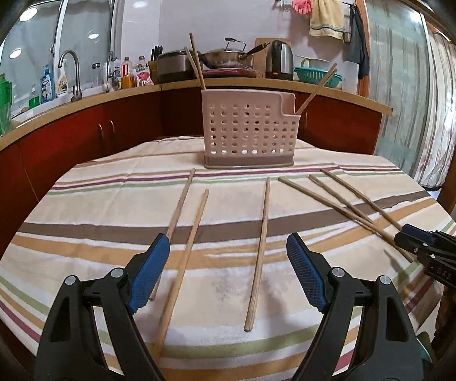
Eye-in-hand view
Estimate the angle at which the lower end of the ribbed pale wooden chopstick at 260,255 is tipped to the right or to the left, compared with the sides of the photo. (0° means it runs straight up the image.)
8° left.
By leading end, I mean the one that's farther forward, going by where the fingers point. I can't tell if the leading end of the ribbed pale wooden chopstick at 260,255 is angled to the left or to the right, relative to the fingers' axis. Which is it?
Right.
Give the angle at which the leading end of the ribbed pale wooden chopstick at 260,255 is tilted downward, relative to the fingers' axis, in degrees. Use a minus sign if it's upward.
-19
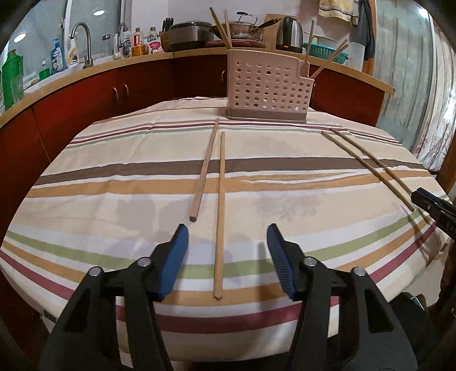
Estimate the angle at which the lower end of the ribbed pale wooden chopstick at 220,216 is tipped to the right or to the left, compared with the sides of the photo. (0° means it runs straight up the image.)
2° left.
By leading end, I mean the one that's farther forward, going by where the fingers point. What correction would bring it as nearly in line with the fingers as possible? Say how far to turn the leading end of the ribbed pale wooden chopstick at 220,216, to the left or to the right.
0°.
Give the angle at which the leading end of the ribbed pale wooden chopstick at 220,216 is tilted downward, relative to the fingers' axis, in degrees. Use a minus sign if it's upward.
-26
